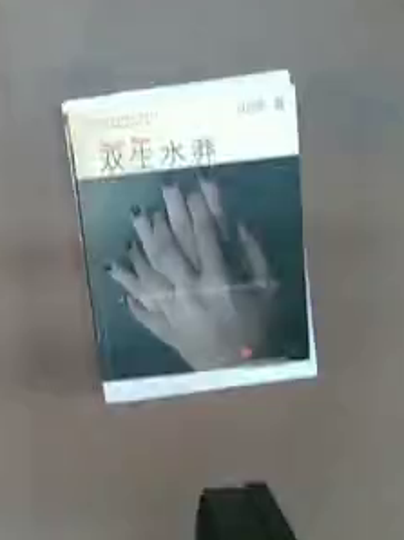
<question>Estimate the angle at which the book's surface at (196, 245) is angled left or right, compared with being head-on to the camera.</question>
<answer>5 degrees right.</answer>
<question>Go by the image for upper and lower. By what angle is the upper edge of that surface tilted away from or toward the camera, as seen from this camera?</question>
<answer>8 degrees toward.</answer>
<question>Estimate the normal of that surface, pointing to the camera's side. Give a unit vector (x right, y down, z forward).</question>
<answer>(0.09, 0.17, -0.98)</answer>
